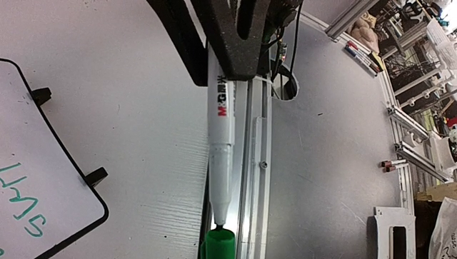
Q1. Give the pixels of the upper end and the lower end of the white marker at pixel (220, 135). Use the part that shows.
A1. (218, 45) and (222, 225)

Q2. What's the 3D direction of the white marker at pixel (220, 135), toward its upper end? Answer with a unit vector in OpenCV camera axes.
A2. x=-0.02, y=-1.00, z=0.09

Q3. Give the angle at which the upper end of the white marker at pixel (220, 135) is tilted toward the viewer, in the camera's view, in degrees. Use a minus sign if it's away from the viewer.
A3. -4

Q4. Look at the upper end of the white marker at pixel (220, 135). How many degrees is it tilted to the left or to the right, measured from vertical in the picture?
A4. 1 degree to the left

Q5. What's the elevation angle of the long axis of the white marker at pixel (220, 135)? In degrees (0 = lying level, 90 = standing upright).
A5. 18 degrees

